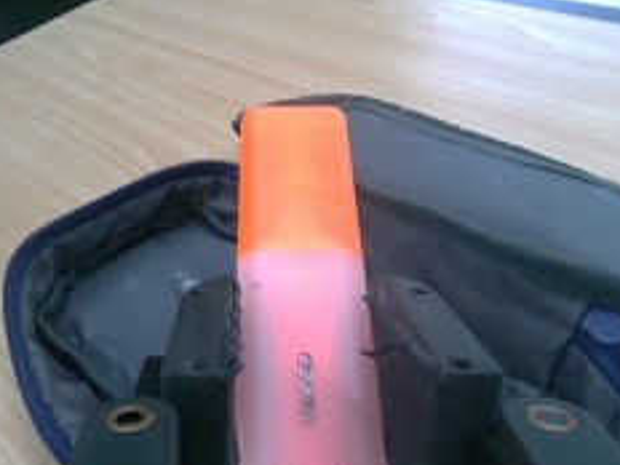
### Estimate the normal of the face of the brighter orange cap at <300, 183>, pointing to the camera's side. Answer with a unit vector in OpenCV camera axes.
(0.08, -0.56, -0.82)

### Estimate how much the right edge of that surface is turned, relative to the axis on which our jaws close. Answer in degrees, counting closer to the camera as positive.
0

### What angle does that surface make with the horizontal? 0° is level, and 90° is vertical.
16 deg

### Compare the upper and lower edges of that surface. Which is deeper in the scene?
upper

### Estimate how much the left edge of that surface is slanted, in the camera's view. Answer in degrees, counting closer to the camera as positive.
5

